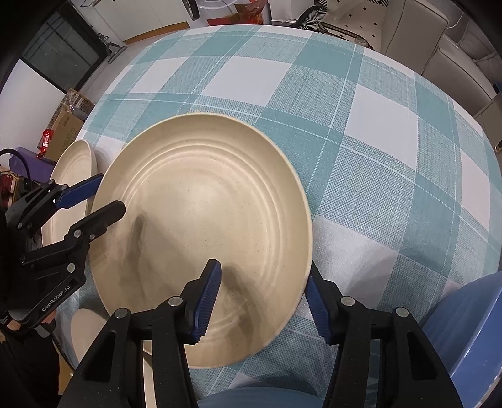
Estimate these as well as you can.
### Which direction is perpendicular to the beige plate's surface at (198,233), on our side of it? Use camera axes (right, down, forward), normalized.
(-0.21, -0.20, -0.96)

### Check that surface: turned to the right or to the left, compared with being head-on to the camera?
Left

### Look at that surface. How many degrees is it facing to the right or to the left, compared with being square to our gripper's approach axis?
10 degrees left

